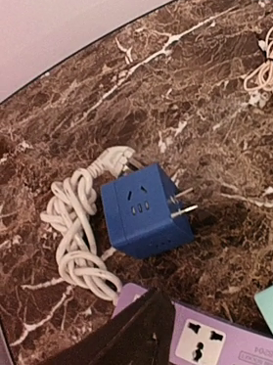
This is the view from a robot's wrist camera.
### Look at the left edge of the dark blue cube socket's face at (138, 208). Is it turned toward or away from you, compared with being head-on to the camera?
Away.

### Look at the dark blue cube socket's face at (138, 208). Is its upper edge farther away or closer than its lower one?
Farther away.

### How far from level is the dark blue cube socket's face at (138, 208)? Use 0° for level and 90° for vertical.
1 degree.

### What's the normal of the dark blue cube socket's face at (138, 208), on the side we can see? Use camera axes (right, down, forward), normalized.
[-0.43, -0.38, -0.82]

